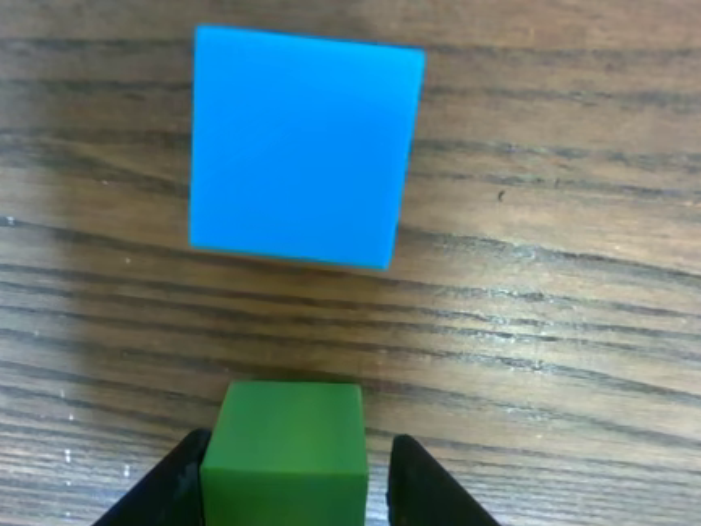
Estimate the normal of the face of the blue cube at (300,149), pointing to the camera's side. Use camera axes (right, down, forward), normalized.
[0.02, 0.26, -0.96]

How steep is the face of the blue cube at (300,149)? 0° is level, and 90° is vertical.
2°

